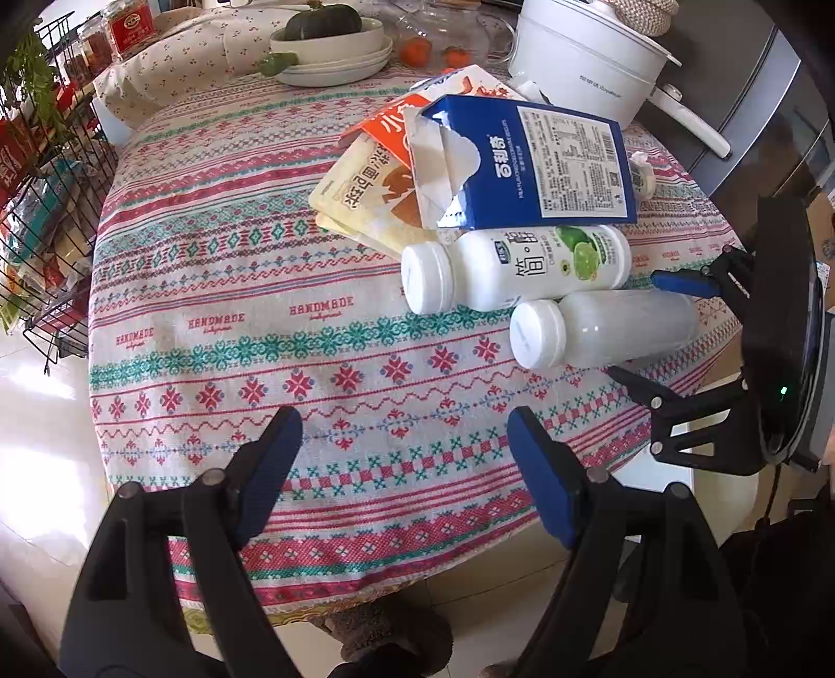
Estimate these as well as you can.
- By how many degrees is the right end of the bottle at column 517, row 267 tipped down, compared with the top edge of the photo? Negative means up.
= -8
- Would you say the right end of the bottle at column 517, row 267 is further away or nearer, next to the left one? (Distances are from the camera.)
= Further away.
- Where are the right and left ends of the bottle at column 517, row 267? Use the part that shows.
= column 630, row 253 and column 403, row 286
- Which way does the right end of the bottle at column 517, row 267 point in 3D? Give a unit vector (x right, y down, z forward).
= [0.96, -0.20, 0.19]
